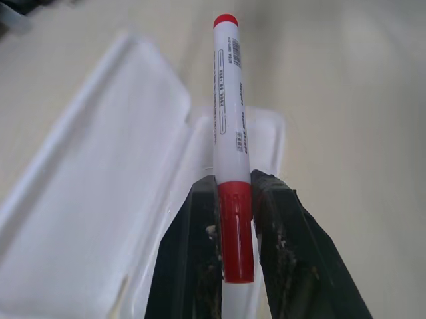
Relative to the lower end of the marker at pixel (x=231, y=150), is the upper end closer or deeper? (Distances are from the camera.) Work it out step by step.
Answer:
Ends: upper (x=224, y=14); lower (x=237, y=283)
Axis, lower to upper (right, down, forward): x=0.00, y=-0.87, z=0.49
Result: Deeper.
